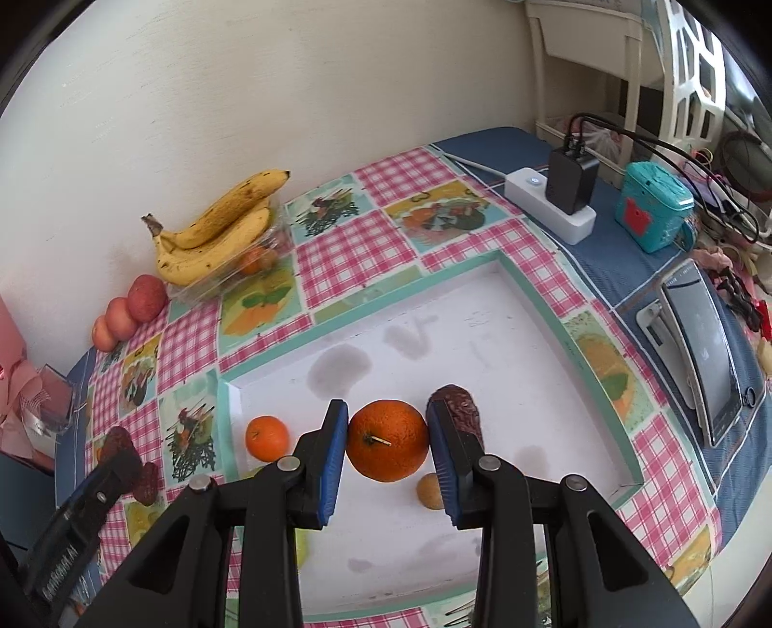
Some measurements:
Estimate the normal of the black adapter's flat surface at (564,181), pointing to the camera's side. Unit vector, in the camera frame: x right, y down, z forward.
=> (-0.82, 0.56, -0.14)
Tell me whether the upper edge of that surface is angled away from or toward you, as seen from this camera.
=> Toward.
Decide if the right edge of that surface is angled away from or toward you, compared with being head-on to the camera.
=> Toward.
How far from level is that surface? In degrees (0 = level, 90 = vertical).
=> 90 degrees.
